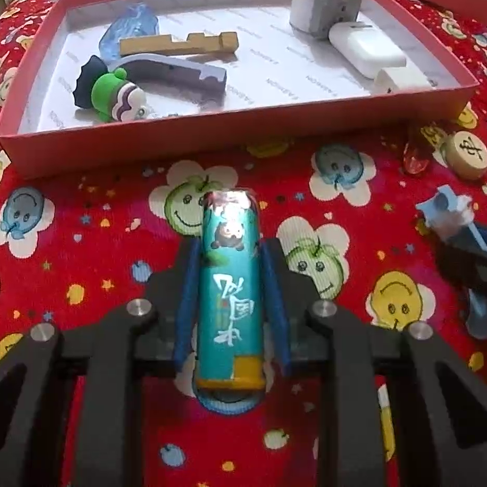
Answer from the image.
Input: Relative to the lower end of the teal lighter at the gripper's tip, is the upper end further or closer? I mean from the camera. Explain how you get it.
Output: Ends: upper (230, 190); lower (230, 390)
Axis, lower to upper (right, down, forward): [-0.02, -0.93, 0.36]
Result: Further
